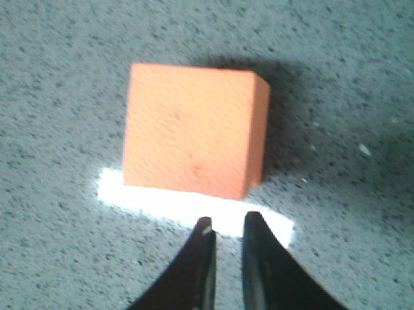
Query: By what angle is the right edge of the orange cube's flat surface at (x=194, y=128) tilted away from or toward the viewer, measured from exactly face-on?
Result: toward the viewer by 17 degrees
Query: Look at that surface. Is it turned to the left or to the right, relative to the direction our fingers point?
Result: to the left
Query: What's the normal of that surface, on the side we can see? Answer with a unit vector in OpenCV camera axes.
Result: x=-0.27, y=0.05, z=-0.96
